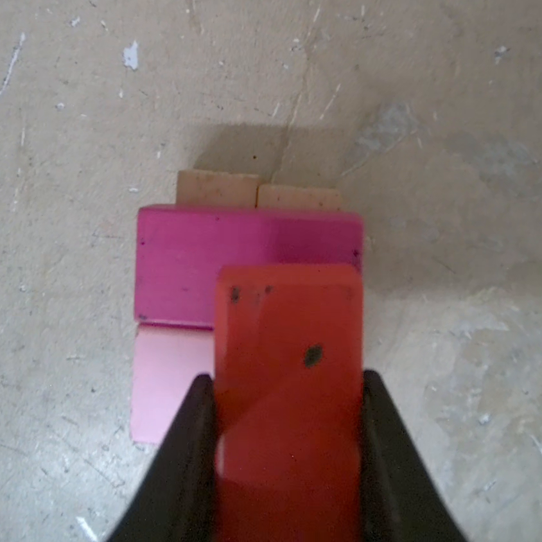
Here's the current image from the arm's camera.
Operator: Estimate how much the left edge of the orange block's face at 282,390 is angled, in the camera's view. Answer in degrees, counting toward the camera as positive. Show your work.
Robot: Normal (right, down, forward): (0.04, 0.06, -1.00)
Result: 4
